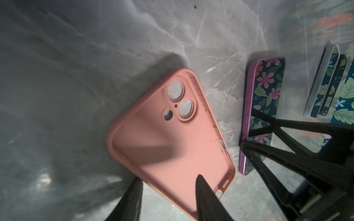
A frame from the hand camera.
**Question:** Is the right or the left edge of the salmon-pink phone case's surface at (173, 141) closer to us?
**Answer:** left

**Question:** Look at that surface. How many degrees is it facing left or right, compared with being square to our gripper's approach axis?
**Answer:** right by 29°

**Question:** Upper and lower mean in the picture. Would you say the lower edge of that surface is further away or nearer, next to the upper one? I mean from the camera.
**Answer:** further away

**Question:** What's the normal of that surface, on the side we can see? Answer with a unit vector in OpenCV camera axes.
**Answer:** (0.54, 0.21, -0.81)

